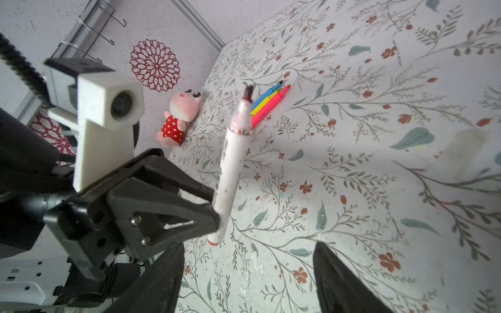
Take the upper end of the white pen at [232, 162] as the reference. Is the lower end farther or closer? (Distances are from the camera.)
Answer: Farther.
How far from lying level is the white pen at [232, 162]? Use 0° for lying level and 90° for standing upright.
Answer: 30°.
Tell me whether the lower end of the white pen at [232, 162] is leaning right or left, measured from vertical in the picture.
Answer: Left.
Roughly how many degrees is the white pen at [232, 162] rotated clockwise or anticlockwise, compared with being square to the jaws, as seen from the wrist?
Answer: 13° clockwise.
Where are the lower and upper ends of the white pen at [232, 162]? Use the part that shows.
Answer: [215, 245] and [248, 84]
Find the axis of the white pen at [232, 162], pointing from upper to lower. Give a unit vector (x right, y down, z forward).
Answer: x=-0.23, y=0.84, z=0.49
